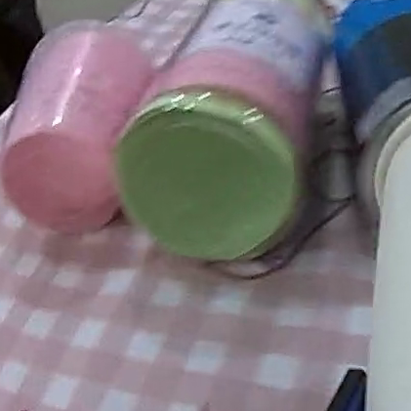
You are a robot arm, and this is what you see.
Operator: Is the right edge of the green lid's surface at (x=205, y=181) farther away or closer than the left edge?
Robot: Closer.
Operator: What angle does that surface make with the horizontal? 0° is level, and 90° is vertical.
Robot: 87°.
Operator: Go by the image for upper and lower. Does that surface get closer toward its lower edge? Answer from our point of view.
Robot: No.
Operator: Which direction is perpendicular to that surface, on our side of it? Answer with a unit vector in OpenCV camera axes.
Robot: (-0.23, 0.59, -0.77)
